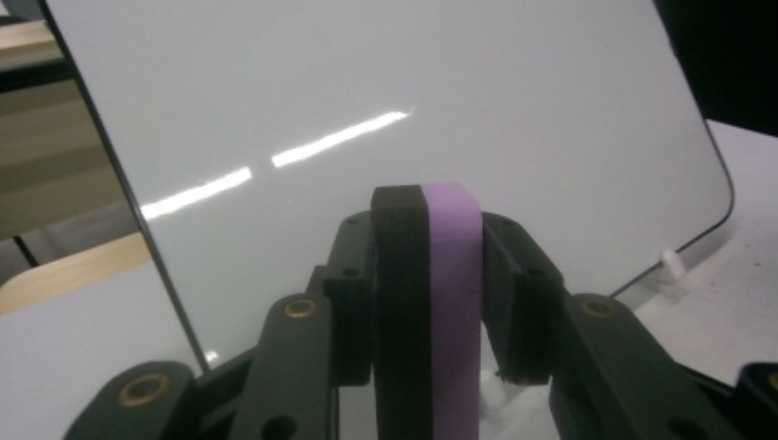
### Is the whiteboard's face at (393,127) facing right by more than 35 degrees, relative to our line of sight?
No

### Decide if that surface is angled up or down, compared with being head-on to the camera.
Up

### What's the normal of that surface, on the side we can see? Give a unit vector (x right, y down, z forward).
(0.31, -0.14, -0.94)

